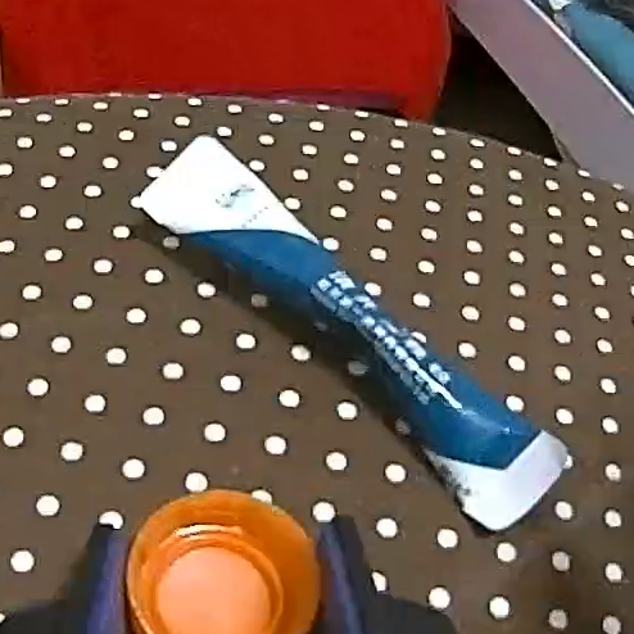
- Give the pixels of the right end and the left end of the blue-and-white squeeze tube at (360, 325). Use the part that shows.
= (540, 499) and (174, 156)
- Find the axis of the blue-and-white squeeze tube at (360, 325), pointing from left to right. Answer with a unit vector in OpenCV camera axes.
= (0.69, 0.66, -0.30)
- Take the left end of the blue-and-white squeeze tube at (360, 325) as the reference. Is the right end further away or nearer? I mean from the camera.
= Nearer
